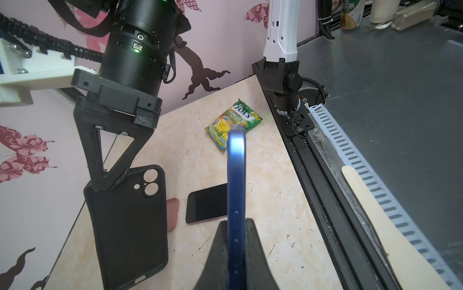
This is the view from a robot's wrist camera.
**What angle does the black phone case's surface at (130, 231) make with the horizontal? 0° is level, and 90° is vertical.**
75 degrees.

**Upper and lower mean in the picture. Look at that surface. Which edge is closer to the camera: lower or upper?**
Upper.

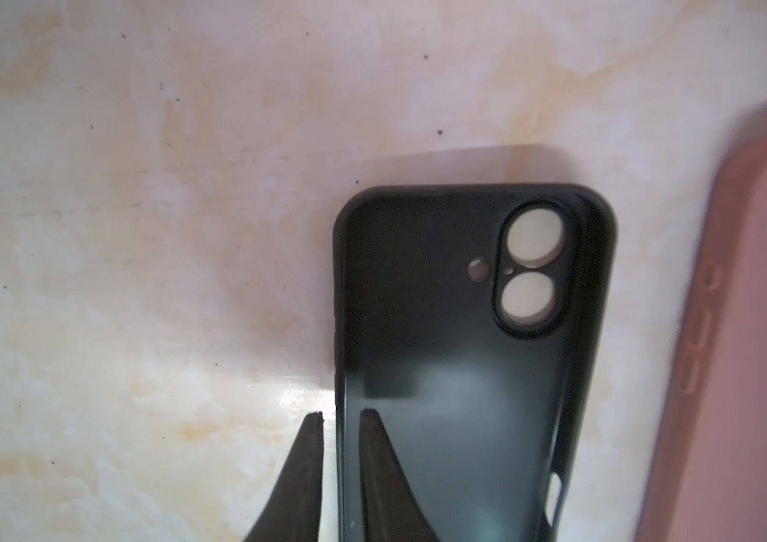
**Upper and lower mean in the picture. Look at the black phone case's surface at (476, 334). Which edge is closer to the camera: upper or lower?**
Upper.

